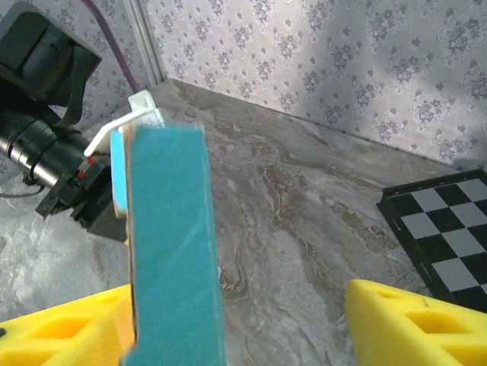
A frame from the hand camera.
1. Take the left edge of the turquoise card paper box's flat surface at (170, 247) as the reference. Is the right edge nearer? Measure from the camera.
no
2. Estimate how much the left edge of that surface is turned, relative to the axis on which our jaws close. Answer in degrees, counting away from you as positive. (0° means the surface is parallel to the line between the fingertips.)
-25
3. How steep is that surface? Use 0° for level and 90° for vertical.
50 deg
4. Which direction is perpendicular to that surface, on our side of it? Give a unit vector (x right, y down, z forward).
[0.41, -0.01, -0.91]
